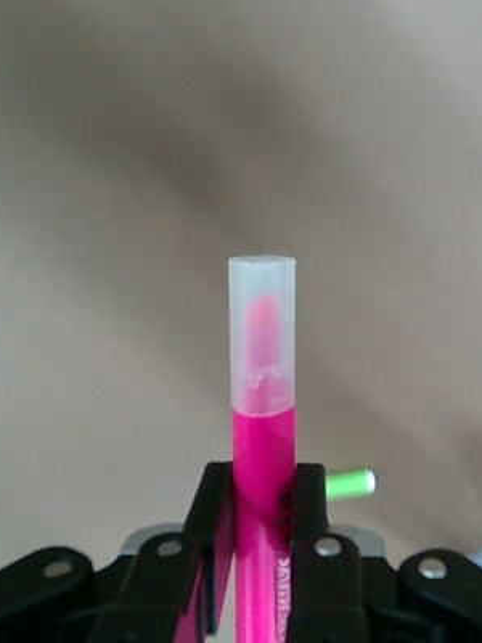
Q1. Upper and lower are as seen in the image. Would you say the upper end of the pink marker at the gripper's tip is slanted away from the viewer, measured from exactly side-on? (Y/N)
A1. N

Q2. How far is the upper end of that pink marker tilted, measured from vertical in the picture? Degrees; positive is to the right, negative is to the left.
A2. 0

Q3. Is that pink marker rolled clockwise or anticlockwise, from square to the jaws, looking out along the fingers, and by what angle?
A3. 1 deg clockwise.

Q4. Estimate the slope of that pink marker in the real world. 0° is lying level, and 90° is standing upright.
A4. 31 deg.

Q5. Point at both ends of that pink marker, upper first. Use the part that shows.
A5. (264, 256) and (264, 642)

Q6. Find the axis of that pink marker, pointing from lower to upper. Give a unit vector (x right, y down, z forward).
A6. [0.00, -0.99, -0.10]

